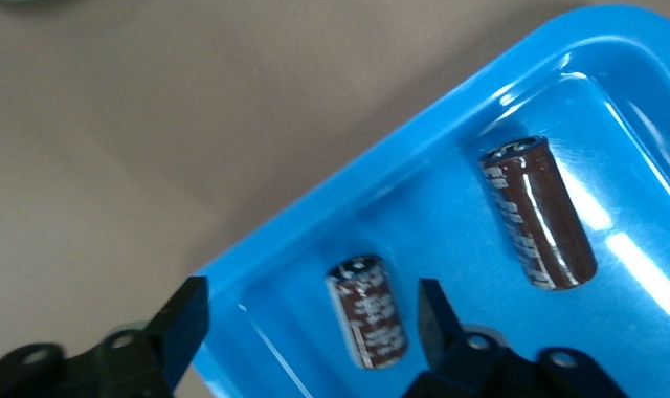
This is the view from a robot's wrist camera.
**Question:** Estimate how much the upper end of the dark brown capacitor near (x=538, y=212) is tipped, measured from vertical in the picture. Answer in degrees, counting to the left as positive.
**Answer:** 21

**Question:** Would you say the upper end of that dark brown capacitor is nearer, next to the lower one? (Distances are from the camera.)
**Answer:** yep

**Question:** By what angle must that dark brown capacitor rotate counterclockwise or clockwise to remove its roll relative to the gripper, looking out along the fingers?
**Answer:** turn it CW by 22 degrees

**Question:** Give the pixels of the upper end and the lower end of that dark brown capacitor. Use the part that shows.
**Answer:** (x=510, y=142) and (x=567, y=288)

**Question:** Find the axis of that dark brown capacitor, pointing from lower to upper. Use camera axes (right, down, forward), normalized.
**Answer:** x=-0.40, y=-0.90, z=-0.18

